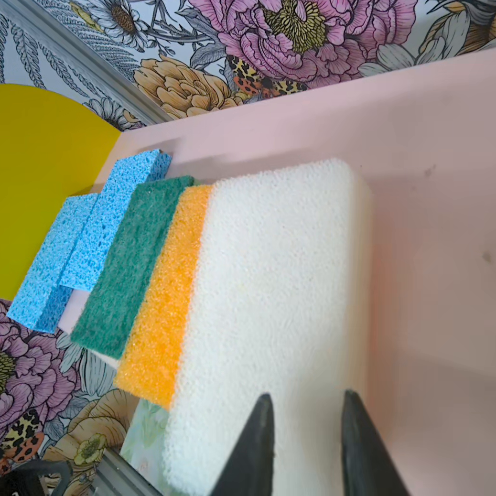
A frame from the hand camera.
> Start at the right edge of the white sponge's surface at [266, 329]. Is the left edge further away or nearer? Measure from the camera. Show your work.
Normal (right, down, forward): (-0.54, -0.34, -0.77)
Result: Further away.
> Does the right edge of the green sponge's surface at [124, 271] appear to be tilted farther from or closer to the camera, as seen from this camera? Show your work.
Normal (right, down, forward): (-0.64, -0.36, -0.68)
Result: Closer.
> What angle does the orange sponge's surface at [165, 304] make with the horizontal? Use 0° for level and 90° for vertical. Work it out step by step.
Normal (right, down, forward): (-0.64, -0.35, -0.68)
Up: (-0.65, -0.37, -0.67)
Result: 2 degrees.
